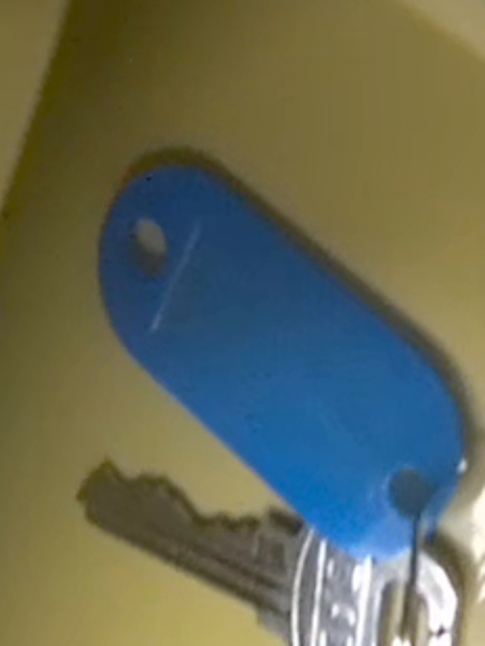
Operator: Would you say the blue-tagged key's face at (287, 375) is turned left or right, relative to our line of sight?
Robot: left
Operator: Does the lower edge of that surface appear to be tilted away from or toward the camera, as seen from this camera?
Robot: away
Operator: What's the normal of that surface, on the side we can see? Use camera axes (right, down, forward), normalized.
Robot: [-0.60, 0.19, -0.78]
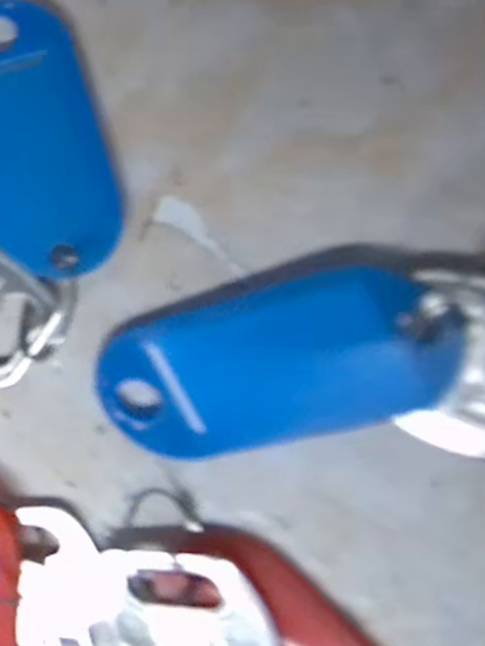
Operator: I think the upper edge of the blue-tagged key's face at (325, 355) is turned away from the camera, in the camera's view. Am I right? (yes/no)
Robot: no
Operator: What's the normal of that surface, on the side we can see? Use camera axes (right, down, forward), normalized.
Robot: [-0.06, 0.25, -0.97]
